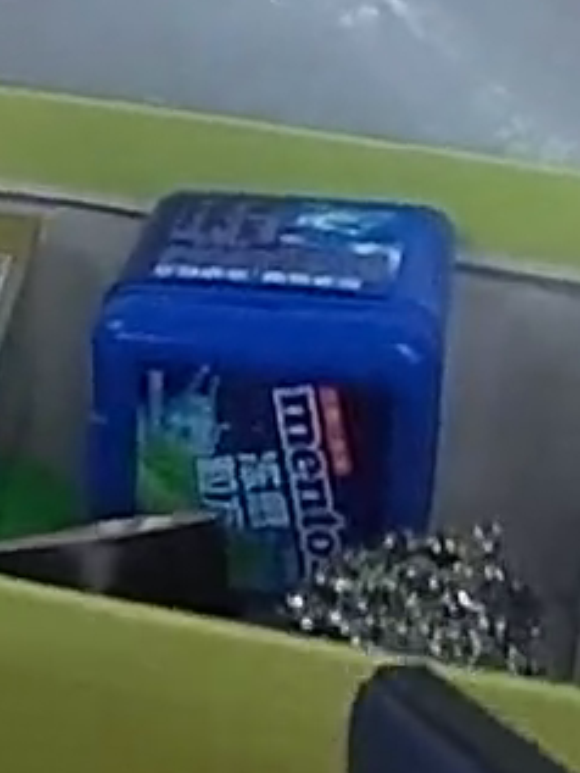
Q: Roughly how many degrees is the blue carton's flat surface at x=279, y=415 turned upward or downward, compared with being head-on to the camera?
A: down by 18°
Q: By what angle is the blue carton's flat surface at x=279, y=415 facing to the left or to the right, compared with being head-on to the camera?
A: left by 4°
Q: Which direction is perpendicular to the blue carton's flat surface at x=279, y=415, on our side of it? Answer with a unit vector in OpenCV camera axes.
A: (-0.06, 0.29, -0.95)
